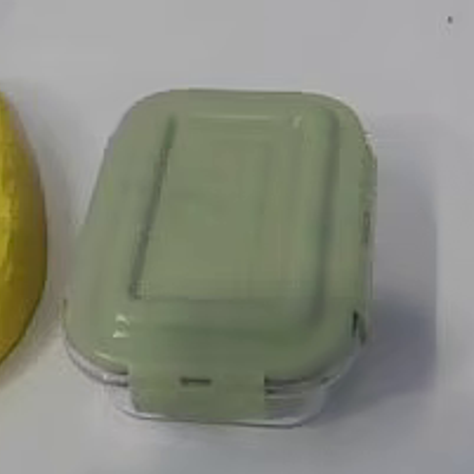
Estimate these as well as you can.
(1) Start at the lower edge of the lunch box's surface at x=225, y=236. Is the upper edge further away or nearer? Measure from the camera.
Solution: Further away
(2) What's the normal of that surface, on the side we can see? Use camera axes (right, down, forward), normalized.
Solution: (-0.06, -0.67, -0.74)
